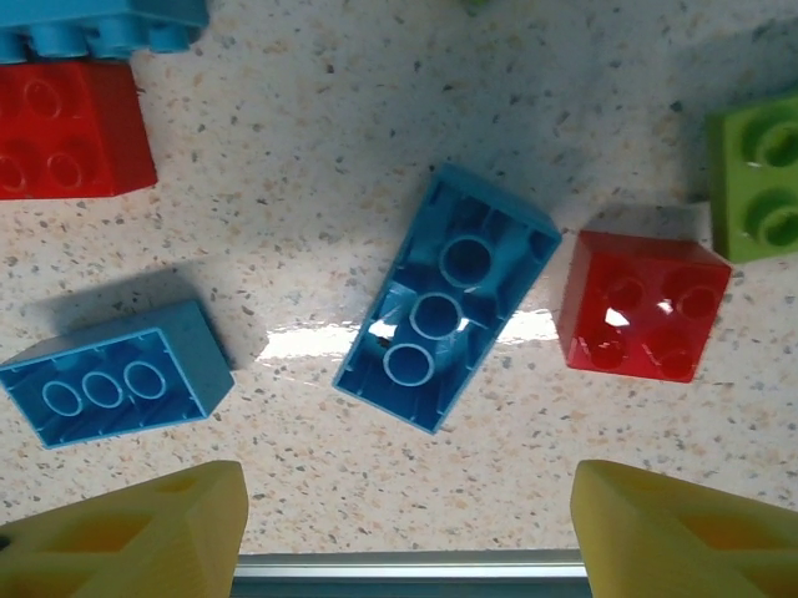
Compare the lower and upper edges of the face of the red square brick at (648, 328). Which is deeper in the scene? lower
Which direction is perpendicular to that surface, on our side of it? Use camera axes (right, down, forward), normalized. x=-0.18, y=0.38, z=-0.90
